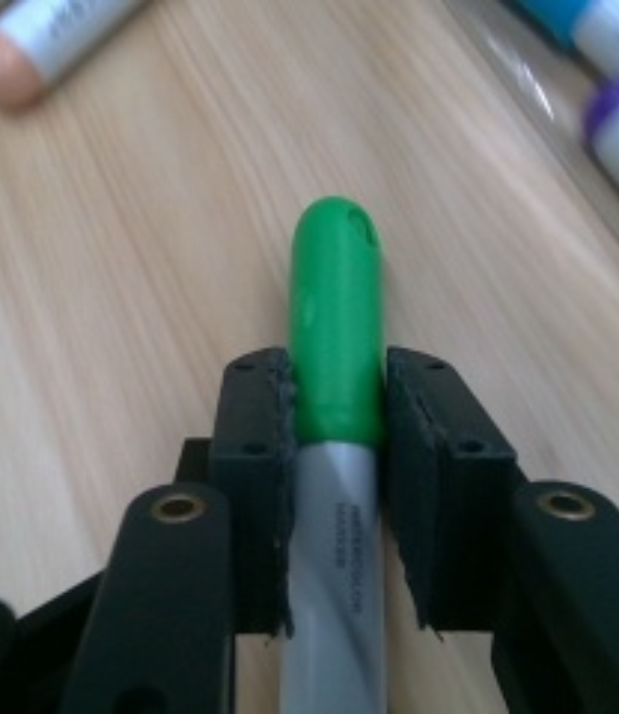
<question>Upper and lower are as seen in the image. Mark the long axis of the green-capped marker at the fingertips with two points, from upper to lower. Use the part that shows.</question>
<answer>(338,197) and (336,444)</answer>
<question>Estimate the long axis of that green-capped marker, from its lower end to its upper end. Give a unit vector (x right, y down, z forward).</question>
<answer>(0.02, -0.92, 0.39)</answer>
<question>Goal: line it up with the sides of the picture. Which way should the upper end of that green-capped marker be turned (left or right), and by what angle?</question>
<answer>0°.</answer>
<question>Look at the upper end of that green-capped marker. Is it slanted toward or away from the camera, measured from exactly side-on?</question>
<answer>Away from the camera.</answer>
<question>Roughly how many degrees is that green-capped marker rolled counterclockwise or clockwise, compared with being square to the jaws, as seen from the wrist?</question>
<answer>3° clockwise.</answer>
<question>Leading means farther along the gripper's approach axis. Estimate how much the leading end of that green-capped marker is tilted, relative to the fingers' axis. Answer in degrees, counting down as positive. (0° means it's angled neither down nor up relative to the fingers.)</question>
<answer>-49</answer>
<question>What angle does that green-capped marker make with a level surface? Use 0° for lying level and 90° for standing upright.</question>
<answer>0°.</answer>
